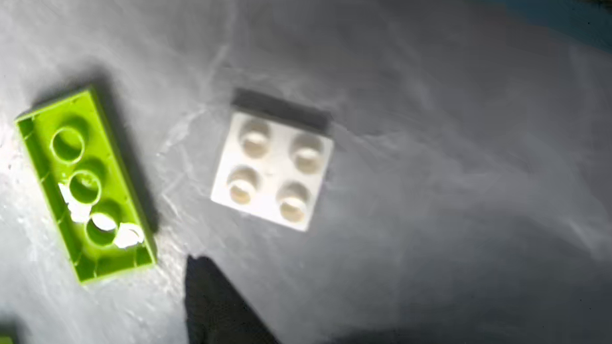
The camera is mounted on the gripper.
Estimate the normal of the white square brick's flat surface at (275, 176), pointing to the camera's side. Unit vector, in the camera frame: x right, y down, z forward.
x=0.24, y=0.36, z=-0.90
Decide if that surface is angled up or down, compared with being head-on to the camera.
Down
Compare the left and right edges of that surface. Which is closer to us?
Left
